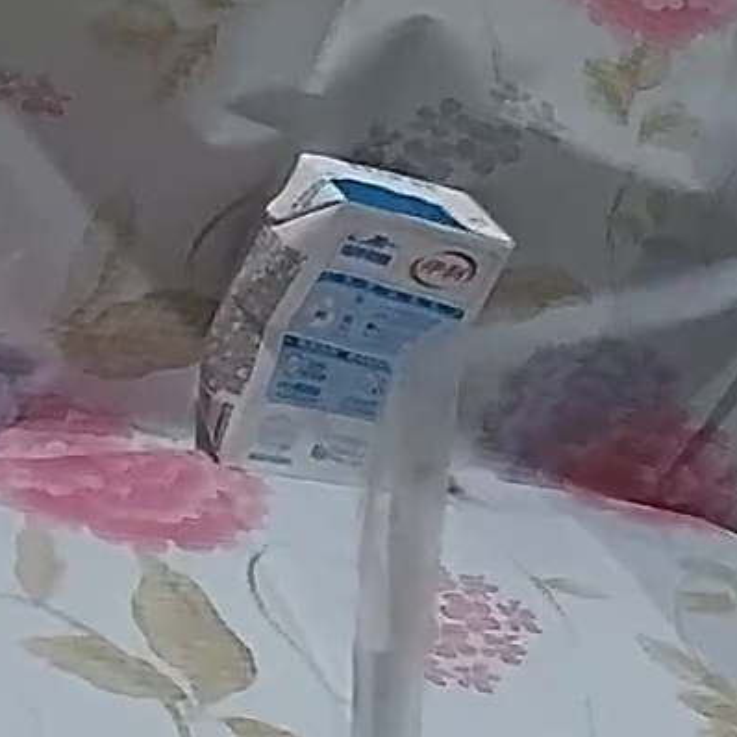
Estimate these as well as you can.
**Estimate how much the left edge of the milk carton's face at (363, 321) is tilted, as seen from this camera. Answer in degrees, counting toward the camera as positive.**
15

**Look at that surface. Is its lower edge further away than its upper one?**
Yes

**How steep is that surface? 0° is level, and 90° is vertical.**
80 degrees

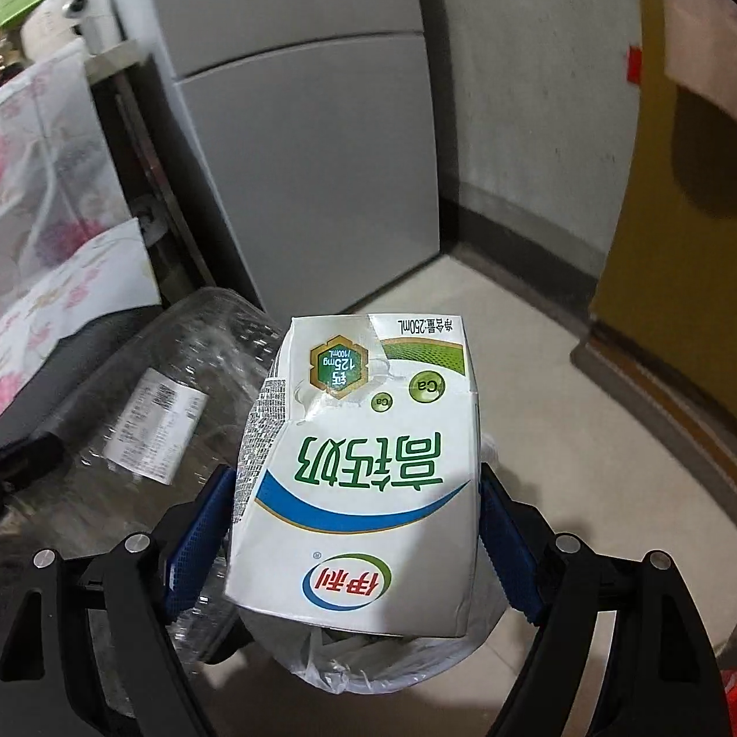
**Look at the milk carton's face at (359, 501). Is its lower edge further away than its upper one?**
No

